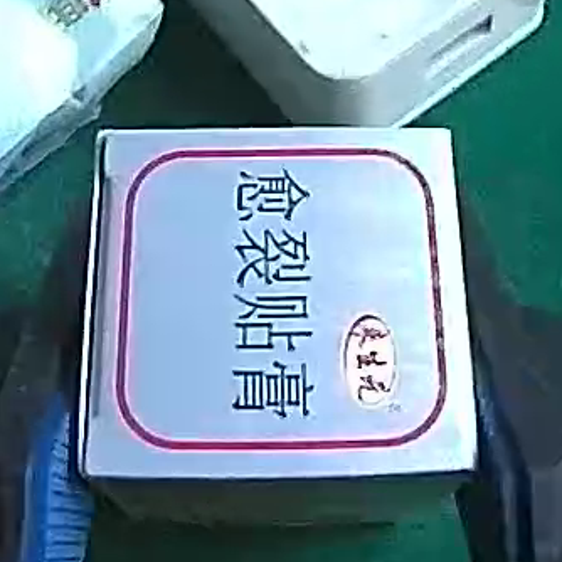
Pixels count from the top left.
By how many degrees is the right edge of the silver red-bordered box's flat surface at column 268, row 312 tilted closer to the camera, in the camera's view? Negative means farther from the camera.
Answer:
3
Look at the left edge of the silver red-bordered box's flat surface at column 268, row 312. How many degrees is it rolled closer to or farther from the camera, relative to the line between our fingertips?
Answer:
farther from the camera by 3 degrees
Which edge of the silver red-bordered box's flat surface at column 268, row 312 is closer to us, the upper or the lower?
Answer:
the lower edge
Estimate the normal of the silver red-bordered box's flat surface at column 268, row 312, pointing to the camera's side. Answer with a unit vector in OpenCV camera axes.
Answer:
(-0.04, -0.34, -0.94)
